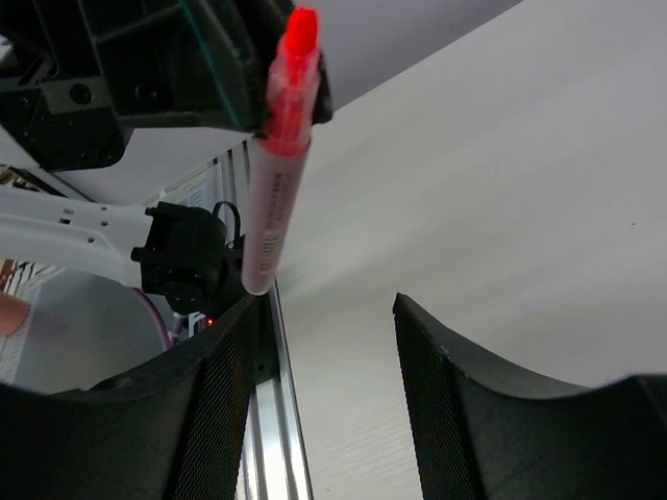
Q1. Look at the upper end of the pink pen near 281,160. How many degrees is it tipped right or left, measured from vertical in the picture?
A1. 9 degrees right

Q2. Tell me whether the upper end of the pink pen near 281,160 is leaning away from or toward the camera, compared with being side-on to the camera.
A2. toward

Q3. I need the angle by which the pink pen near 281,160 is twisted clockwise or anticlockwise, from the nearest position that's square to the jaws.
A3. 12 degrees clockwise

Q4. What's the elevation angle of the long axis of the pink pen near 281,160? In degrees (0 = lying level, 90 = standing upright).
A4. 52 degrees

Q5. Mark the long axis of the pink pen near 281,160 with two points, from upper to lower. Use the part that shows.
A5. 304,7 and 260,295

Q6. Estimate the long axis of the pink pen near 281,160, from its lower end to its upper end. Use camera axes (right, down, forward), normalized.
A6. [0.21, -0.59, -0.78]

